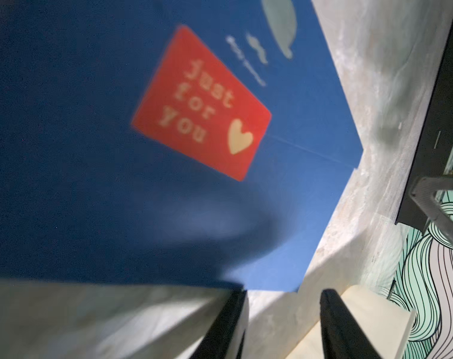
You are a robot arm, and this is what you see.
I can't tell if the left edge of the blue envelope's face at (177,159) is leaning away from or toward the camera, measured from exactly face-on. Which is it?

Toward.

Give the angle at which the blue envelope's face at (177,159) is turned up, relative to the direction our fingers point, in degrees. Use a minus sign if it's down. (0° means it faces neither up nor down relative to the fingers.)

1

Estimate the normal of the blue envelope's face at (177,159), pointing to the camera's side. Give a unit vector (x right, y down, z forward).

(0.50, 0.30, -0.81)

